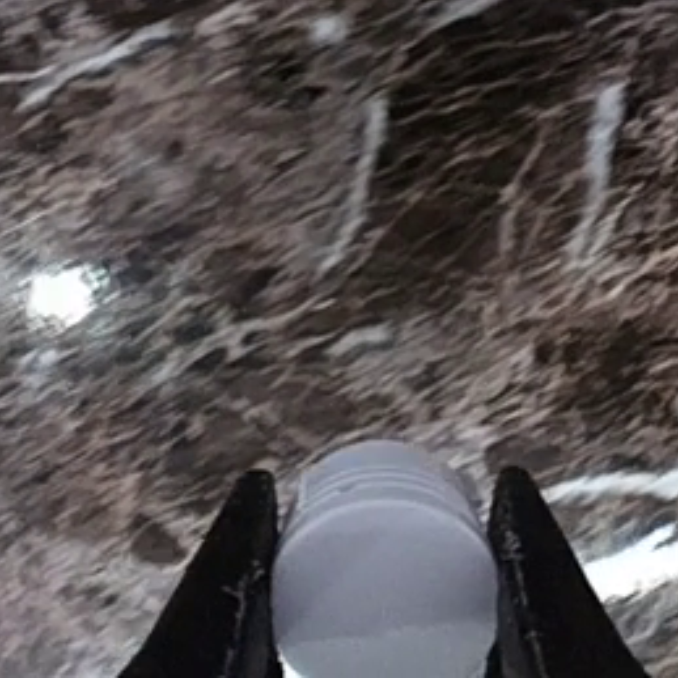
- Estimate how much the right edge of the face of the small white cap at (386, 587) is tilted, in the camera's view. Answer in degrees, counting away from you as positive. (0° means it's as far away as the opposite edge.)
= 3
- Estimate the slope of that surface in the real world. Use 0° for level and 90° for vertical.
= 14 degrees
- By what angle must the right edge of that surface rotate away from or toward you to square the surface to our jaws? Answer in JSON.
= {"turn": "toward", "degrees": 3}
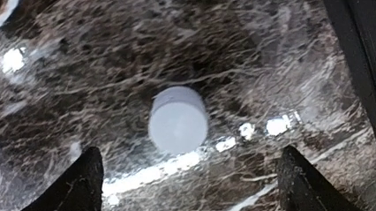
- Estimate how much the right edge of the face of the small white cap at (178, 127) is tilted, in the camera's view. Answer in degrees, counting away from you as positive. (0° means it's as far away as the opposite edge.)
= 0
